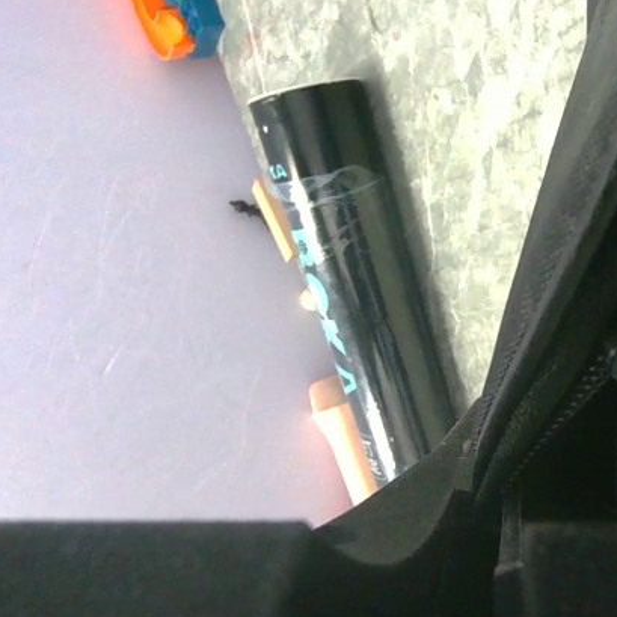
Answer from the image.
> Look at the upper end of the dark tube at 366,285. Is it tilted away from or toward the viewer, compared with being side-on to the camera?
toward
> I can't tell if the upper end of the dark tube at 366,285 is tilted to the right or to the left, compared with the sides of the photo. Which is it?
left
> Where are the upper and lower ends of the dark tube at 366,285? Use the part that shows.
307,86 and 421,471
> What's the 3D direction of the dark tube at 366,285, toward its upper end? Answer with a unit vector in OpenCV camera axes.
[-0.29, -0.94, -0.21]
